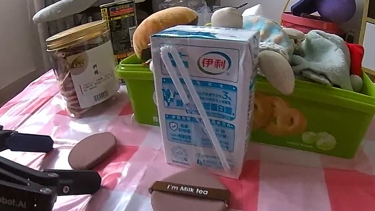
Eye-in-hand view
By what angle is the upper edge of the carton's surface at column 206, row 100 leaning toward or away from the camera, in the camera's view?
26 deg toward the camera
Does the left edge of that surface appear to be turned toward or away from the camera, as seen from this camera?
away from the camera
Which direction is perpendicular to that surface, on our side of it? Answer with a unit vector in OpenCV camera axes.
(-0.38, 0.43, -0.82)
